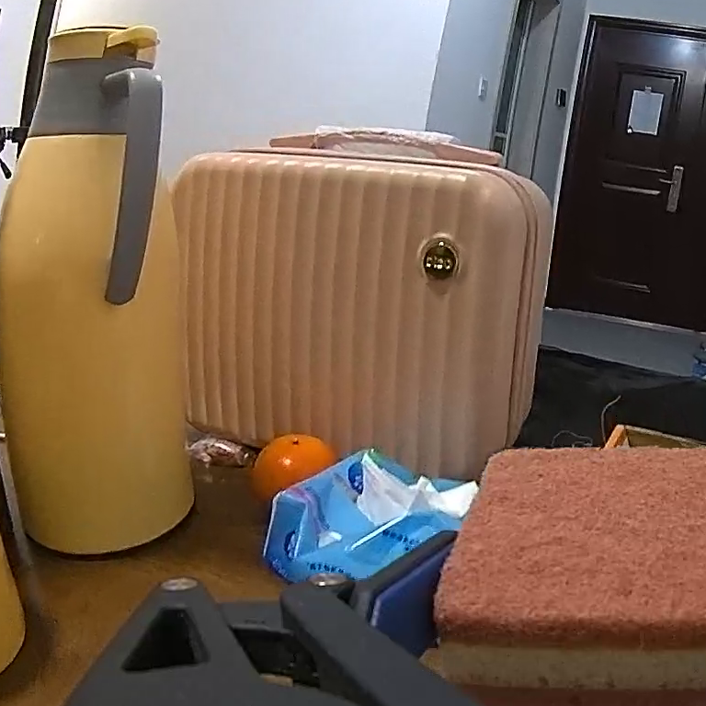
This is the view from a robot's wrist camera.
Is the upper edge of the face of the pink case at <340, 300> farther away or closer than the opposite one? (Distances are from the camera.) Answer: Closer
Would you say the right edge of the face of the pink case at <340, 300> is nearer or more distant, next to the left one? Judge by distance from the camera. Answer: Nearer
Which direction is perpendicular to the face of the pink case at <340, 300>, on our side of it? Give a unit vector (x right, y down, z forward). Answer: (-0.46, 0.22, -0.86)
